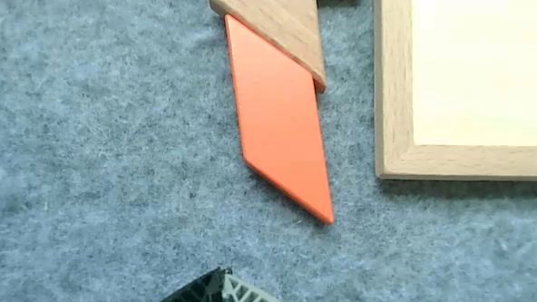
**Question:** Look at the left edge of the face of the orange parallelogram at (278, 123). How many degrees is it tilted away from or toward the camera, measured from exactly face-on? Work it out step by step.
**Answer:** Normal (right, down, forward): [0.03, -0.23, -0.97]
Result: 3 degrees toward

